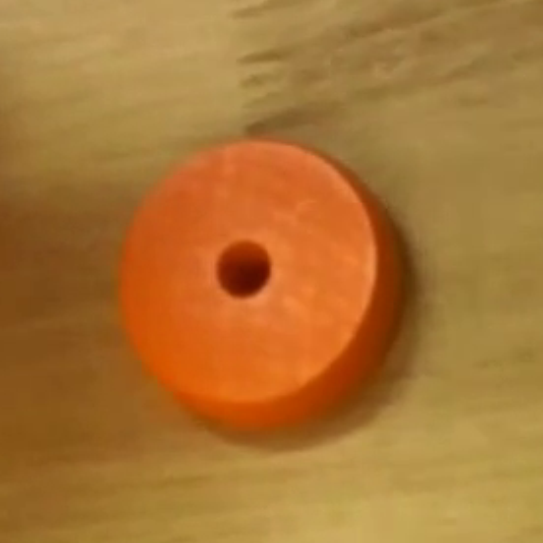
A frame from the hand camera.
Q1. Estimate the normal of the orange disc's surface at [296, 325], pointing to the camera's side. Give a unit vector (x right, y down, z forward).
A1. (-0.28, -0.32, -0.90)

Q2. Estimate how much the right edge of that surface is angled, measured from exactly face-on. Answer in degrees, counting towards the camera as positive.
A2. 16

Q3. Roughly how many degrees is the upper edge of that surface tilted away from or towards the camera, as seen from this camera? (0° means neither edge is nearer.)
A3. 18° away.

